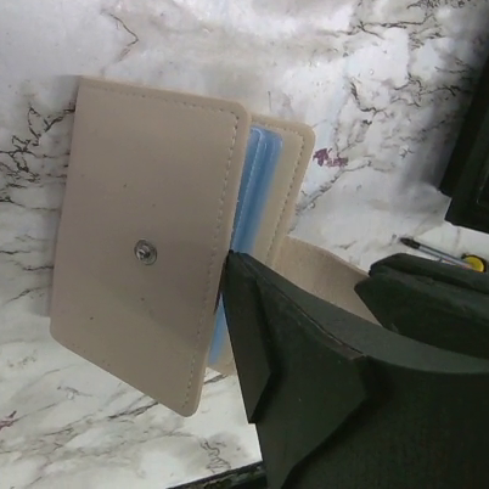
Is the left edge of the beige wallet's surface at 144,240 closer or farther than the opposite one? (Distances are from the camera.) Farther
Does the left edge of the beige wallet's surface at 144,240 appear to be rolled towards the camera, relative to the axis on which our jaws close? No
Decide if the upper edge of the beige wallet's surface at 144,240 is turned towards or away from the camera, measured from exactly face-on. Towards
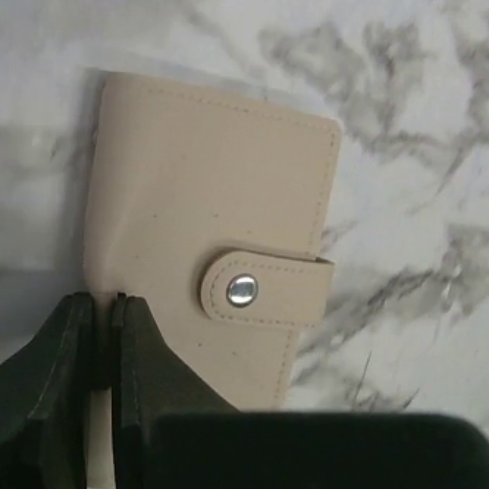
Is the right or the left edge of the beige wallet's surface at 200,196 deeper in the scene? Right
